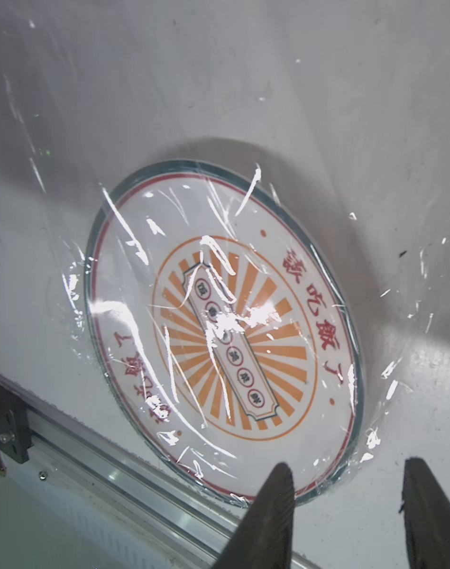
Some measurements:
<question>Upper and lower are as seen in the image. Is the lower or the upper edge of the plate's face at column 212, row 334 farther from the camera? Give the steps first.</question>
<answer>Normal (right, down, forward): [-0.60, 0.26, -0.76]
Result: Lower.</answer>
